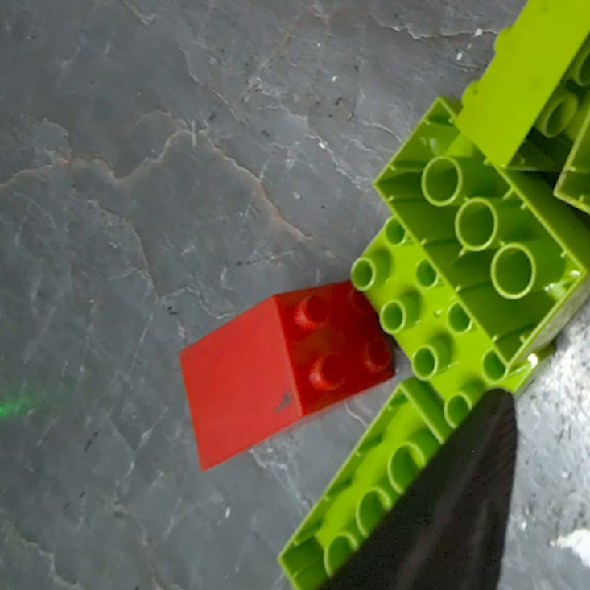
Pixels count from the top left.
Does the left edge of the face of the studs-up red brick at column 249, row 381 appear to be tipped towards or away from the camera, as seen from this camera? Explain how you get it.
Normal (right, down, forward): (-0.77, 0.10, -0.63)
Result: Away from the camera.
